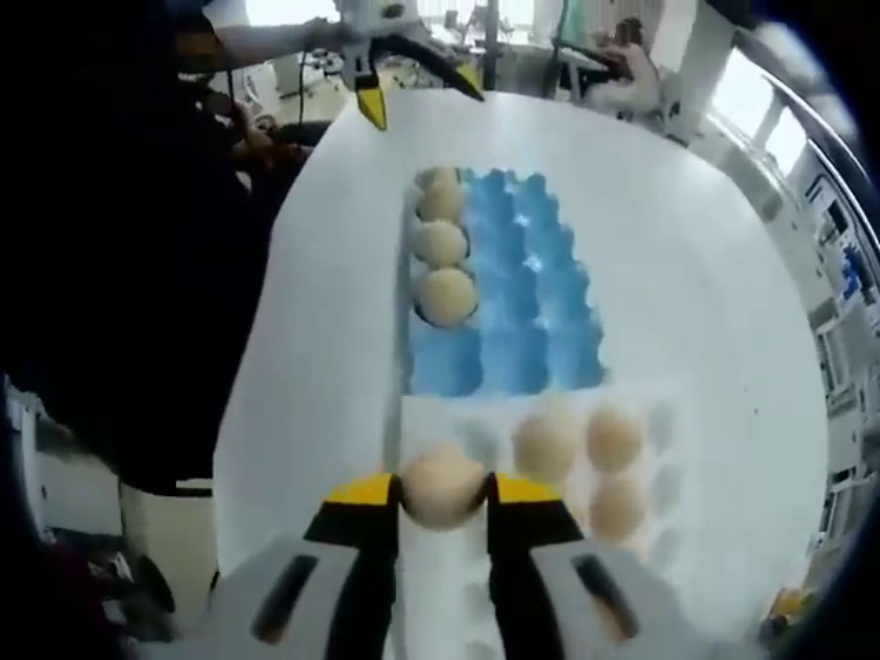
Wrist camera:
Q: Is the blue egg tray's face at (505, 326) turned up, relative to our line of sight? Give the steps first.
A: Normal (right, down, forward): [0.03, -0.44, -0.90]
Result: yep
